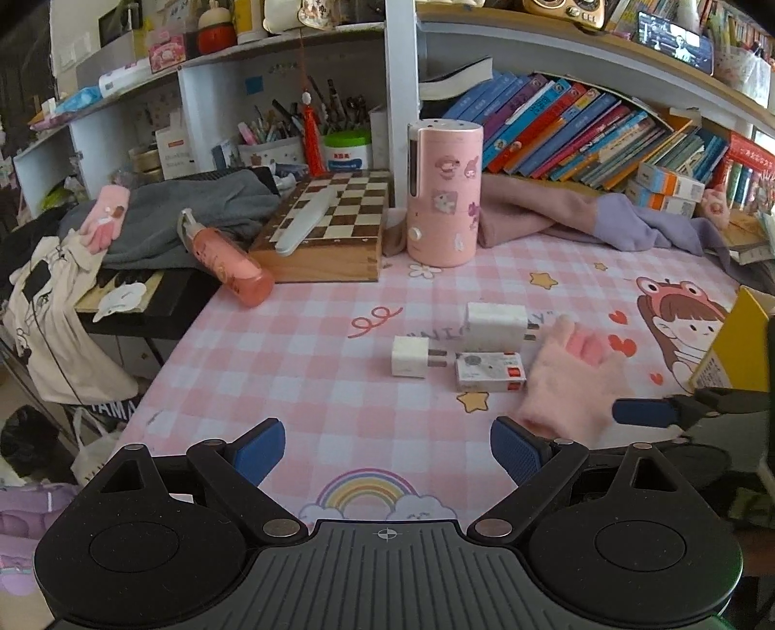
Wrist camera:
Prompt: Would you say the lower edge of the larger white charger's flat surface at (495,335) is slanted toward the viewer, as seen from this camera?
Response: No

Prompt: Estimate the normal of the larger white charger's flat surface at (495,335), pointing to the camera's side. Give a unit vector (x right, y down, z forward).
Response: (-0.09, 0.38, -0.92)

